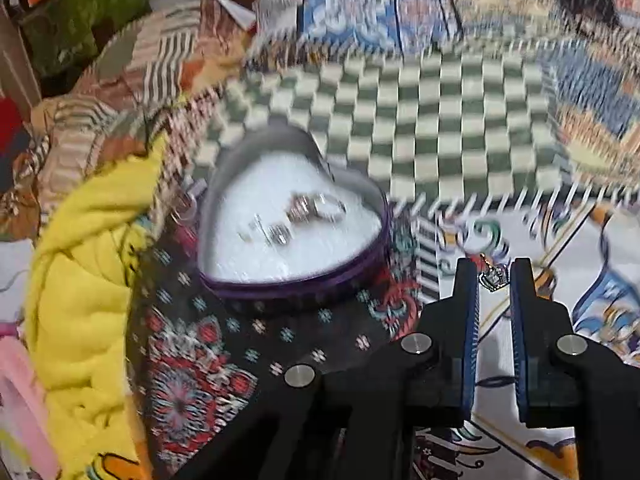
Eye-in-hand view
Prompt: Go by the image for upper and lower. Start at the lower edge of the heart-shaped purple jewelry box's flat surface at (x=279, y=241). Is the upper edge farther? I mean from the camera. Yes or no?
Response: yes

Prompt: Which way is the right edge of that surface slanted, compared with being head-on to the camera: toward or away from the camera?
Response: toward

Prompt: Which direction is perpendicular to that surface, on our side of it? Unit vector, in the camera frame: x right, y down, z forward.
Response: (-0.26, -0.49, -0.83)

